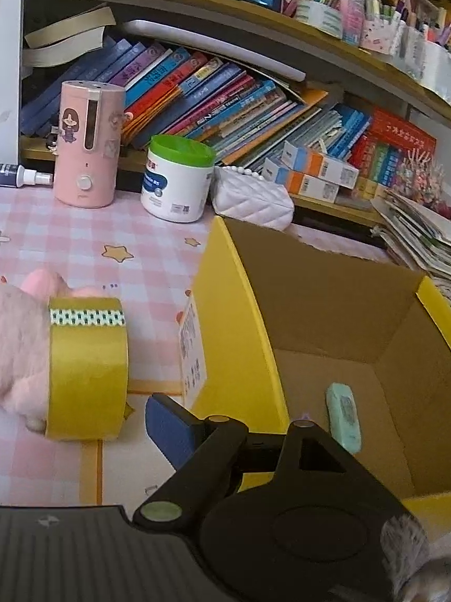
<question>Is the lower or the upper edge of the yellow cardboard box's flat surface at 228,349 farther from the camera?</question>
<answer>Upper.</answer>
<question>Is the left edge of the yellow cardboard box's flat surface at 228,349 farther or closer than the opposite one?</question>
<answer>Farther.</answer>
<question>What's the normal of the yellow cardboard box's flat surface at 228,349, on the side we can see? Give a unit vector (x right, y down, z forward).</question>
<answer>(-0.93, -0.16, -0.34)</answer>
